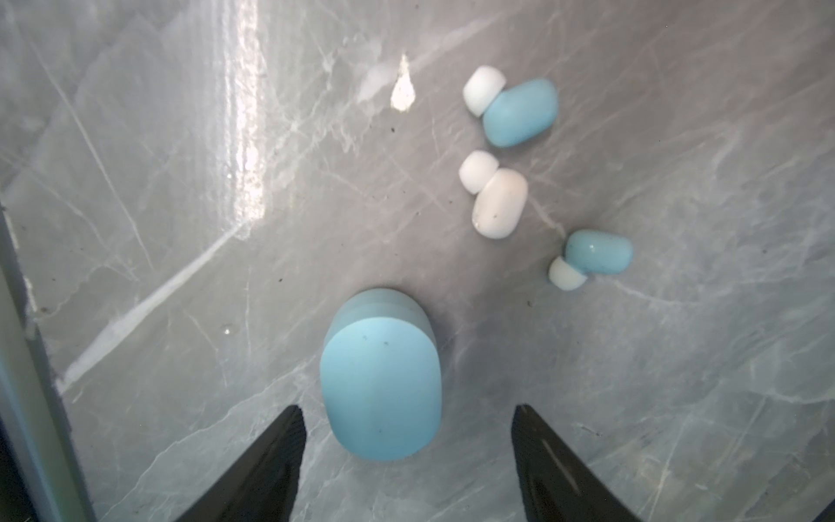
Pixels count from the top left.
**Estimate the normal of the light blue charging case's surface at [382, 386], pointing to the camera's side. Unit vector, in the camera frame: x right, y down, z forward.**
x=0.11, y=0.37, z=-0.92

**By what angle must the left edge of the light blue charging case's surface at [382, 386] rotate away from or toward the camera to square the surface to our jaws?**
Turn it away from the camera by 4 deg

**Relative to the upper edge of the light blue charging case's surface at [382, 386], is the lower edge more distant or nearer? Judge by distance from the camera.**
More distant

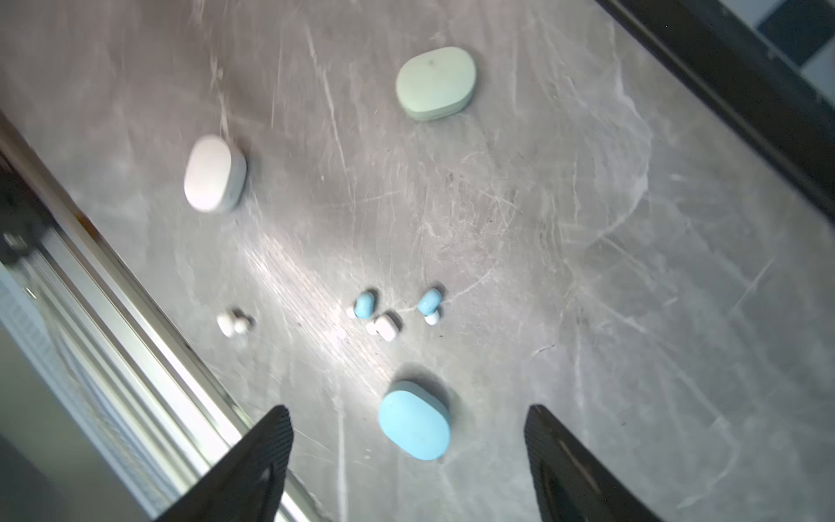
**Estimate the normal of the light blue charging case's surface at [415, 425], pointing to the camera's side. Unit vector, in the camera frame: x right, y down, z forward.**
x=-0.13, y=0.03, z=-0.99

